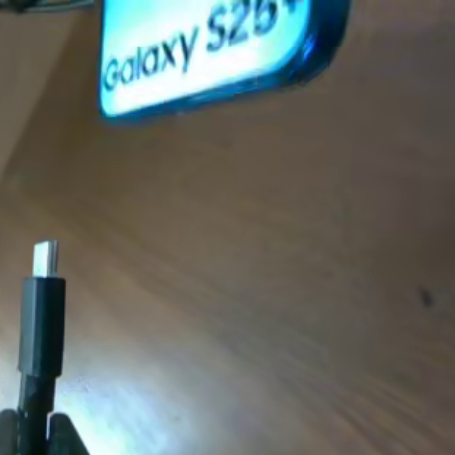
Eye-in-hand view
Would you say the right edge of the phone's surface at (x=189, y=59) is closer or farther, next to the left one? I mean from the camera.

closer

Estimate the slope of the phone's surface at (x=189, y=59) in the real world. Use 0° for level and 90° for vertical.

22 degrees

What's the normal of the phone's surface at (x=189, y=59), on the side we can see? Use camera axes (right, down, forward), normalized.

[-0.70, -0.01, -0.71]

